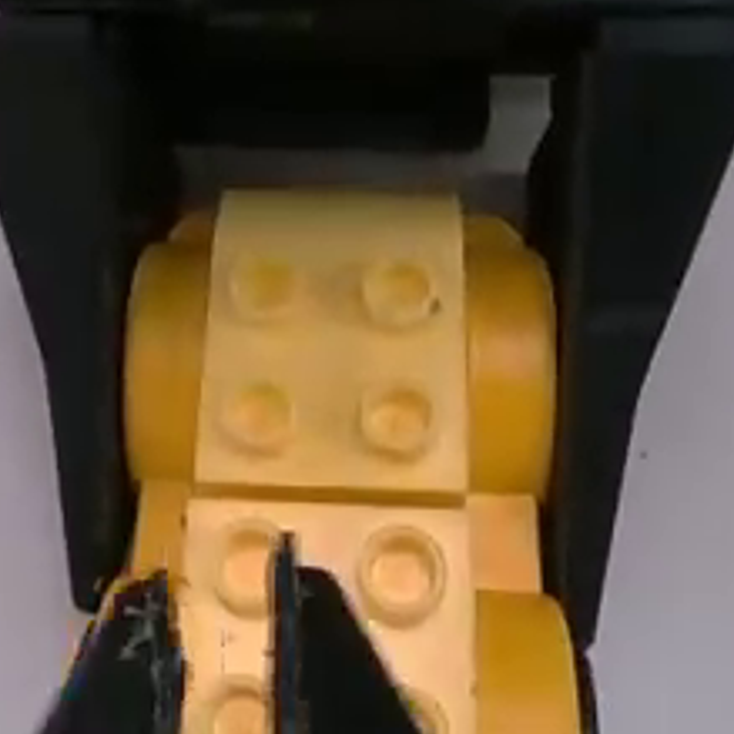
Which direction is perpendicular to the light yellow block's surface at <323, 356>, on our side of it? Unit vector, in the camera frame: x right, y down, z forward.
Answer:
x=0.05, y=-0.39, z=-0.92
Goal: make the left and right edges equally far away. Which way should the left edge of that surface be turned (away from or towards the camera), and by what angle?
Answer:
turn it 1 degree away from the camera
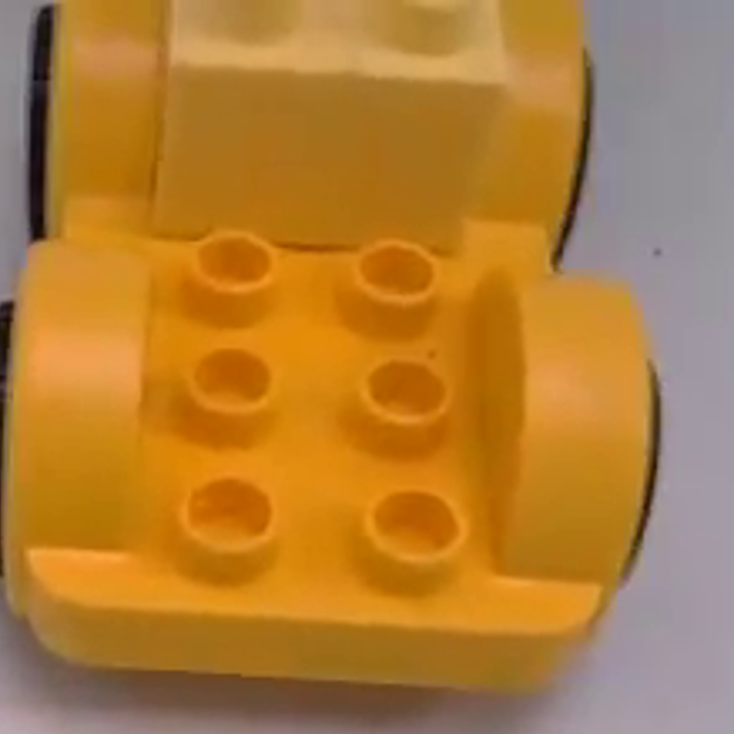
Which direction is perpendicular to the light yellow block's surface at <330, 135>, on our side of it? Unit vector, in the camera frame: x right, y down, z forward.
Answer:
x=0.03, y=0.66, z=-0.75
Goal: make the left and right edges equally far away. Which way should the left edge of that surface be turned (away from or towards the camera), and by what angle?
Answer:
turn it 1 degree away from the camera
